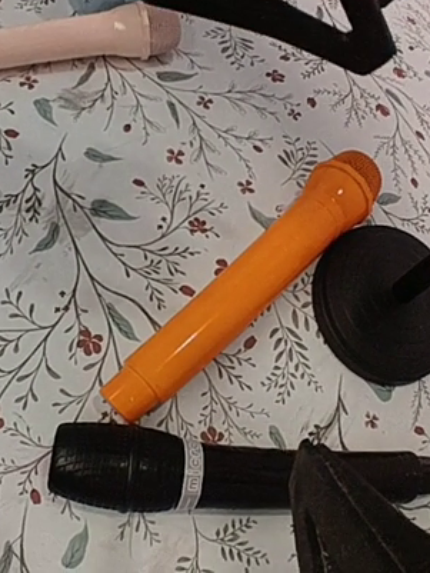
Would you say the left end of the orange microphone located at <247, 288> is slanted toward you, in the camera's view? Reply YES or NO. YES
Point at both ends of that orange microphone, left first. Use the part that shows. <115, 409> and <371, 160>
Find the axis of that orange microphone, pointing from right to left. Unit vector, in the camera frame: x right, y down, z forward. x=-0.68, y=0.63, z=-0.38
